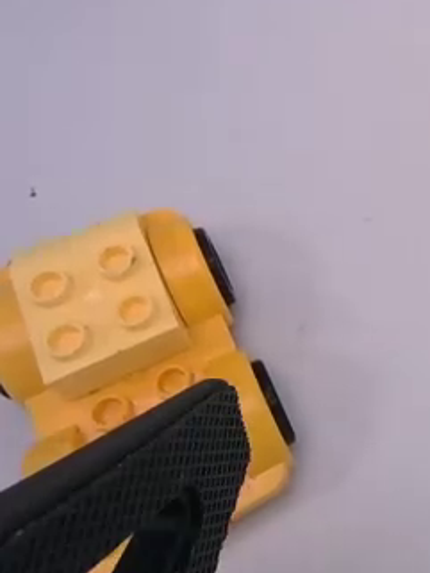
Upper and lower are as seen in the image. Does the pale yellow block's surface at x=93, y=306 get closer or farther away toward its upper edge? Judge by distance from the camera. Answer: farther away
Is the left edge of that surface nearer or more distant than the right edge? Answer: more distant
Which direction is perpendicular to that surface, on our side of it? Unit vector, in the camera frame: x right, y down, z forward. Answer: (-0.14, -0.32, -0.94)
